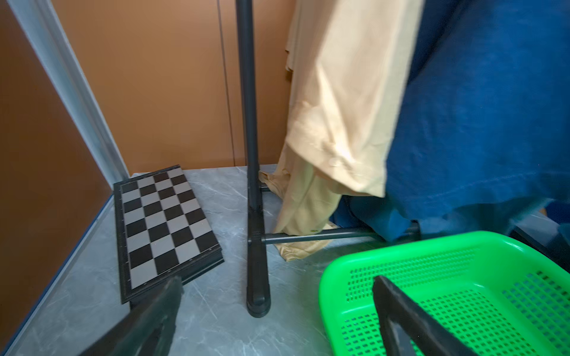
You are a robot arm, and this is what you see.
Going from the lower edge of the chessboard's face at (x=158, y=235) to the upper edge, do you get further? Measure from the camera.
Yes.
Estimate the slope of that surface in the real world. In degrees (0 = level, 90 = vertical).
1 degree.
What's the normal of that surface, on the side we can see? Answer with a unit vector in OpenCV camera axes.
x=0.04, y=-0.79, z=-0.61
